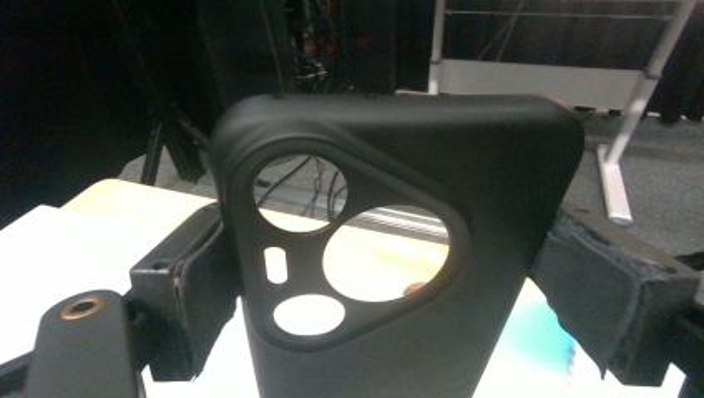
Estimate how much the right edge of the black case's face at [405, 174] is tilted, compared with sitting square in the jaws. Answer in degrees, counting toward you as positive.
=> -5
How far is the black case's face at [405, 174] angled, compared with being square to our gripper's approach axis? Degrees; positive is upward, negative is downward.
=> -9
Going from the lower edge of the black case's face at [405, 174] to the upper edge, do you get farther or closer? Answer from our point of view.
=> Closer.
